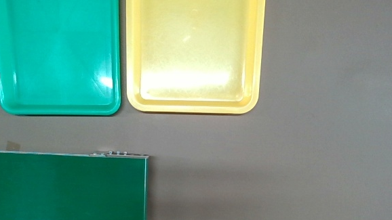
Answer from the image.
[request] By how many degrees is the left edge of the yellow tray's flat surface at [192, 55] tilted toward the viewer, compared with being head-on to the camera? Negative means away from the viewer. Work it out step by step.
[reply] Normal (right, down, forward): (0.05, -0.02, -1.00)
Result: 2
